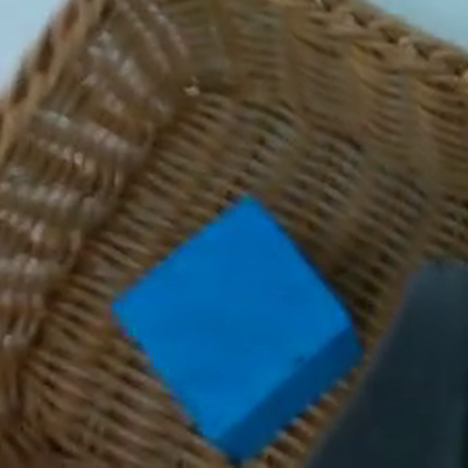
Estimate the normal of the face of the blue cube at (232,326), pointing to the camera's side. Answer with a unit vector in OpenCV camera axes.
x=-0.16, y=-0.28, z=-0.95
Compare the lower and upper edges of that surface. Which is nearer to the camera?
lower
